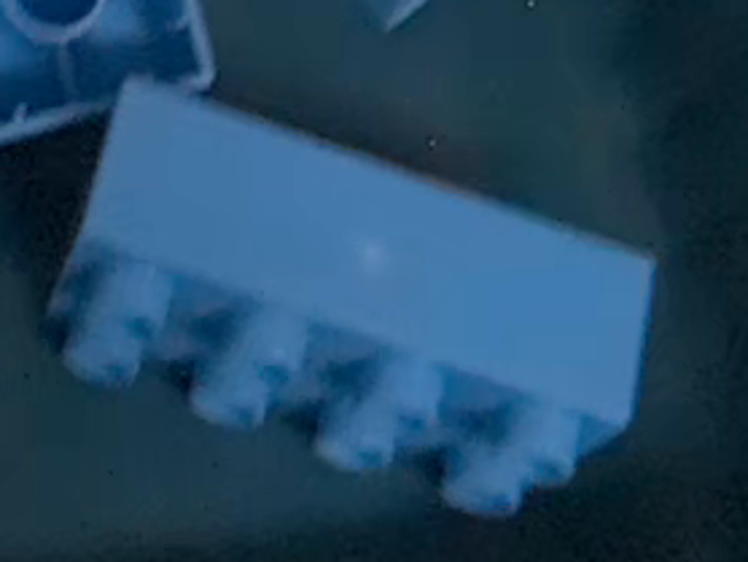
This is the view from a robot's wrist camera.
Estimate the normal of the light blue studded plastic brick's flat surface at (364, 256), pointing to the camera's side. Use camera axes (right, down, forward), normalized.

(0.29, -0.31, -0.90)

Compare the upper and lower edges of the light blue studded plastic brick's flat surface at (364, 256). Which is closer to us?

the lower edge

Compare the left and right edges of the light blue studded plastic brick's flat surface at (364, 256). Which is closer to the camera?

the left edge

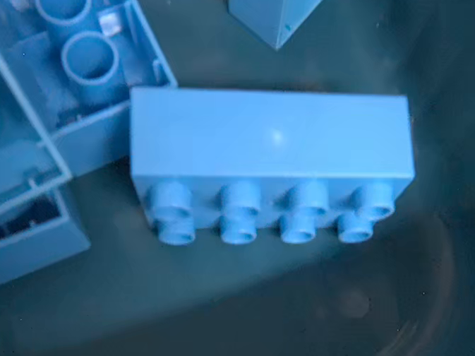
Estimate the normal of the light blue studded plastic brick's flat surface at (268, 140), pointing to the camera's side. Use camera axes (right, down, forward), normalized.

(0.04, -0.40, -0.91)

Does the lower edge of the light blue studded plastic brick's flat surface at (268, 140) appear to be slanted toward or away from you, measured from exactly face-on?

toward me

